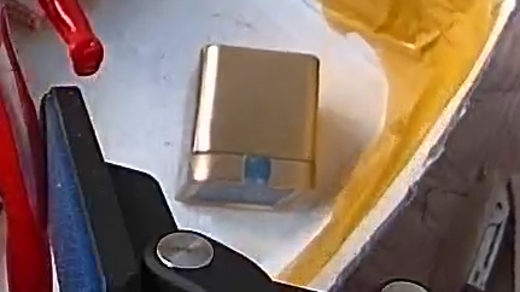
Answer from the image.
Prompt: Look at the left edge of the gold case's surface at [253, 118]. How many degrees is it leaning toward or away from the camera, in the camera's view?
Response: Toward the camera by 12 deg

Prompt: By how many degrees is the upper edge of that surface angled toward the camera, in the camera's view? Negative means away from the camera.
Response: -16

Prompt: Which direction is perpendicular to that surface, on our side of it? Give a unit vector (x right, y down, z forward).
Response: x=0.22, y=-0.24, z=-0.95

